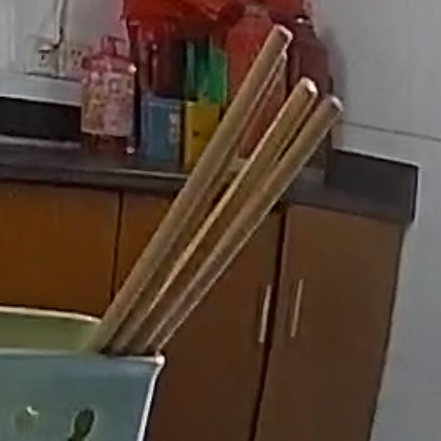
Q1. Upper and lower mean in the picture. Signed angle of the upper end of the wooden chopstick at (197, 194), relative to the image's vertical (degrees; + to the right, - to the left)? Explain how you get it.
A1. Ends: upper (286, 31); lower (98, 354)
Result: 30

